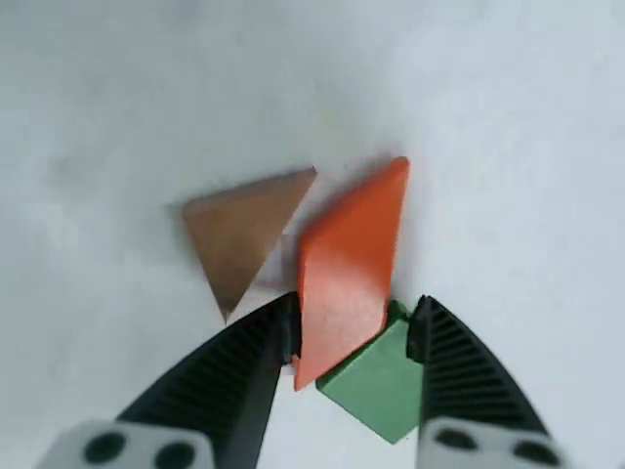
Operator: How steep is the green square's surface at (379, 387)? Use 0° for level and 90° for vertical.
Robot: 2 degrees
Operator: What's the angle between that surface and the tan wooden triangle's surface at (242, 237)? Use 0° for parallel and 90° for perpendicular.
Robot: 4 degrees
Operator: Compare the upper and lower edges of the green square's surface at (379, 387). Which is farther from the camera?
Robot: Lower
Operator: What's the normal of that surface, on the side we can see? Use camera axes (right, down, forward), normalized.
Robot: (0.06, 0.40, -0.91)
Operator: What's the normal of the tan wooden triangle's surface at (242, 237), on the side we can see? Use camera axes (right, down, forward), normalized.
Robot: (0.12, 0.43, -0.89)
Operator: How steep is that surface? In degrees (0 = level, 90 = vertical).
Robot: 5 degrees
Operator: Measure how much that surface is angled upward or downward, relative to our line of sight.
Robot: 26 degrees down
